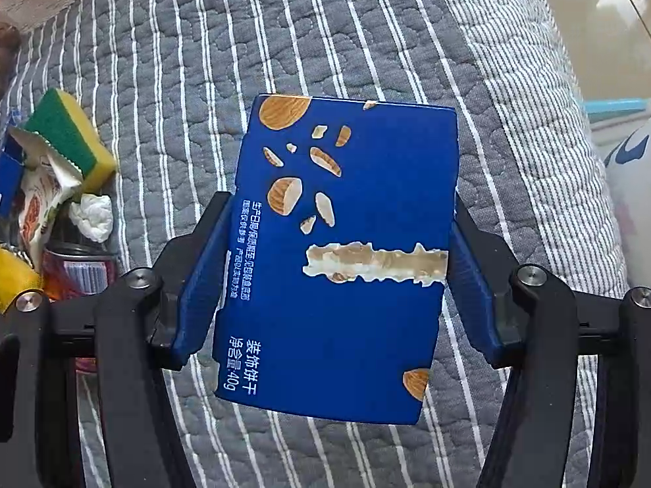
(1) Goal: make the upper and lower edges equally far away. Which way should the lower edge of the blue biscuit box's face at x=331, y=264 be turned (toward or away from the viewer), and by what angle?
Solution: 0°.
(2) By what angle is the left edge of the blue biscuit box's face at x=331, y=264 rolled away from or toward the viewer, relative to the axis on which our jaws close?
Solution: 3° away from the viewer.
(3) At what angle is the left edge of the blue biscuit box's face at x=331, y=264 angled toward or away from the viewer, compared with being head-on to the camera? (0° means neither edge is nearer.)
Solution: 4° away from the viewer.
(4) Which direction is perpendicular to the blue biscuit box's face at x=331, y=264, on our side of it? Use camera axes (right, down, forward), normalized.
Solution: (-0.08, -0.05, -1.00)
